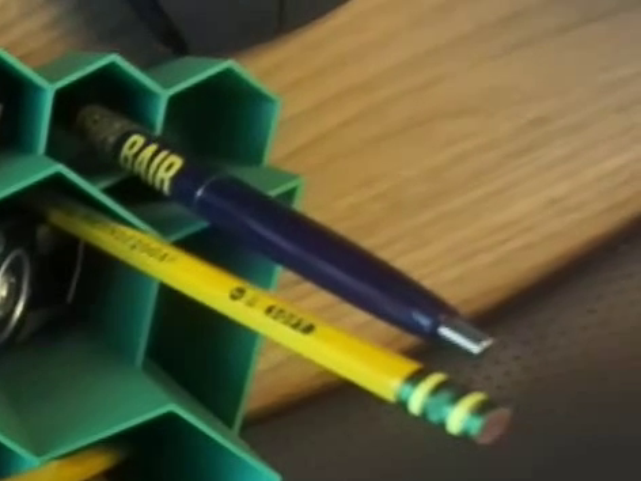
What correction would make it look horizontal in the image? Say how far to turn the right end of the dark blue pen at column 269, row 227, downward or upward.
turn it 30 degrees up
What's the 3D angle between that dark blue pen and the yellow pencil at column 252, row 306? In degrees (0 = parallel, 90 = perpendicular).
6 degrees
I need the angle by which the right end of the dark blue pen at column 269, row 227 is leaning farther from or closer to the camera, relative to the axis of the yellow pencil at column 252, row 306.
2 degrees farther
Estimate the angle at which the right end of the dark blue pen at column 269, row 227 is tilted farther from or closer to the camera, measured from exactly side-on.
37 degrees closer
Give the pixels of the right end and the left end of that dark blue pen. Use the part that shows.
column 484, row 350 and column 77, row 115
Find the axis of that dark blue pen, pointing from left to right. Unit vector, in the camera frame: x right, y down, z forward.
[0.69, 0.46, -0.55]
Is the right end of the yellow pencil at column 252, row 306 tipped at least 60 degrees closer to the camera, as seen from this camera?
no
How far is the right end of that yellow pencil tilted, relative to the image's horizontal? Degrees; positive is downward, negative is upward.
27
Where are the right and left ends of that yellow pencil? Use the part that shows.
column 502, row 432 and column 36, row 198
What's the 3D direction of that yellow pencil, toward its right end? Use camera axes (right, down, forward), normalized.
[0.73, 0.37, -0.57]
